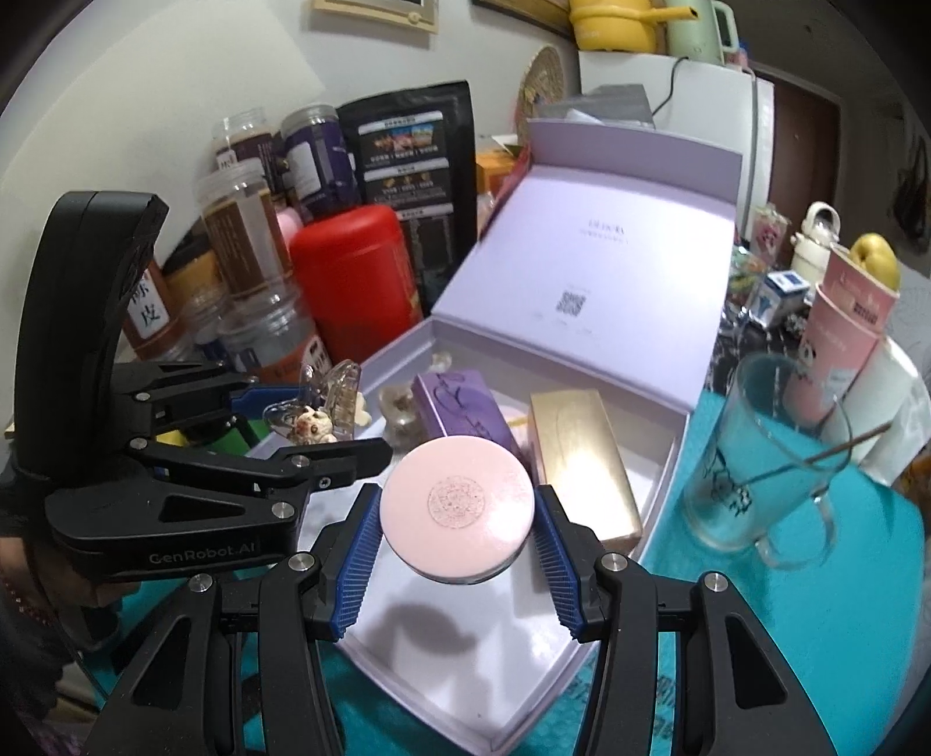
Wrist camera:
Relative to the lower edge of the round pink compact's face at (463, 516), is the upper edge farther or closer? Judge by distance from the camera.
Farther.
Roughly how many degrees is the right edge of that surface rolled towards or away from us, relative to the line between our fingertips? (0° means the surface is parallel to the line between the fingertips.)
Towards by 7°.
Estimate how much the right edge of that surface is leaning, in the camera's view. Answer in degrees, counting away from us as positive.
-6
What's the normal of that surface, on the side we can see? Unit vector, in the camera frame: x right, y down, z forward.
[-0.10, -0.65, -0.75]
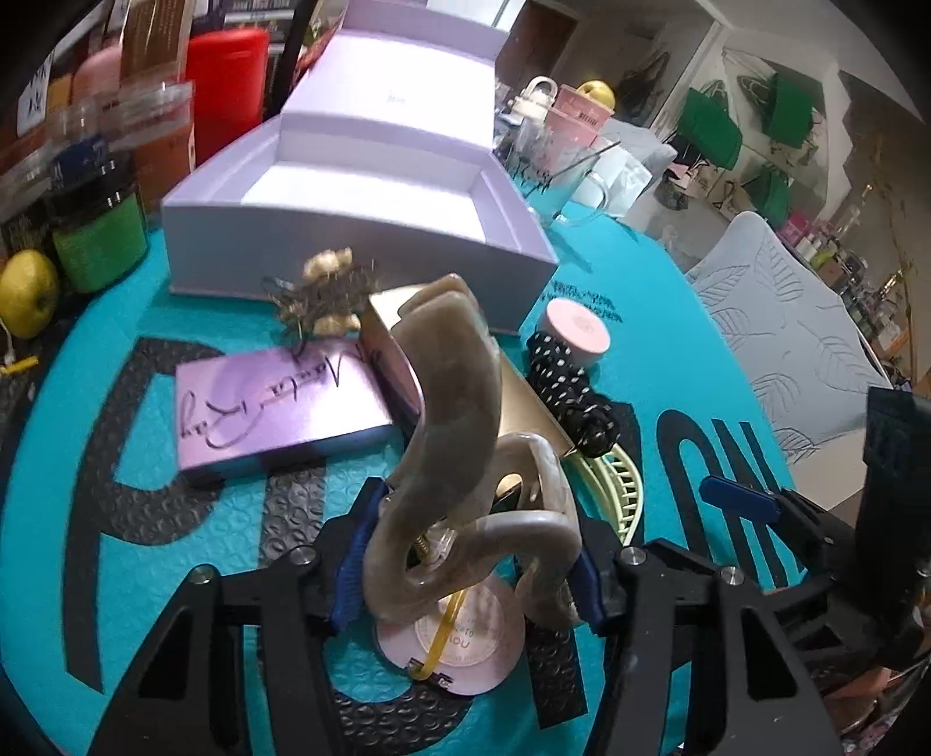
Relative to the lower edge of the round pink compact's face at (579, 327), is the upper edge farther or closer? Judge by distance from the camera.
Farther.
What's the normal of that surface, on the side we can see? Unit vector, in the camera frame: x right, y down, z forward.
[0.33, -0.59, -0.74]
